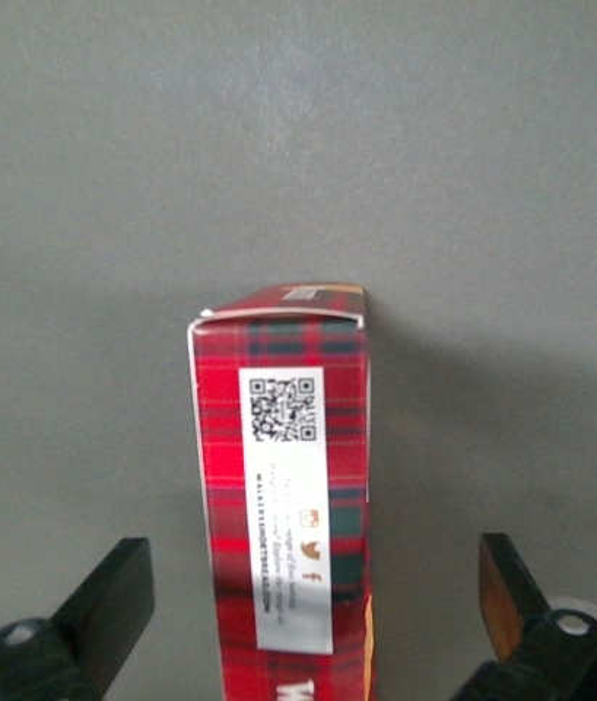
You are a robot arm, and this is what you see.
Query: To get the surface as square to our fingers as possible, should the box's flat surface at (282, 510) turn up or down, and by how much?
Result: Turn it up by 2 deg.
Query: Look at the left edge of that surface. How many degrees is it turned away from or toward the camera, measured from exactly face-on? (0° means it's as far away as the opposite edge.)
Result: Away by 9 deg.
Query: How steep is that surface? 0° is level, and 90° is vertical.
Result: 2 deg.
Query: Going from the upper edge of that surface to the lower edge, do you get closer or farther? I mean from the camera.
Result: Farther.
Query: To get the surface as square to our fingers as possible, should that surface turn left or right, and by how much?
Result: Turn it right by 2 deg.
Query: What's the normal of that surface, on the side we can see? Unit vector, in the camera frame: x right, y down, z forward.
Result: x=-0.12, y=0.19, z=-0.97
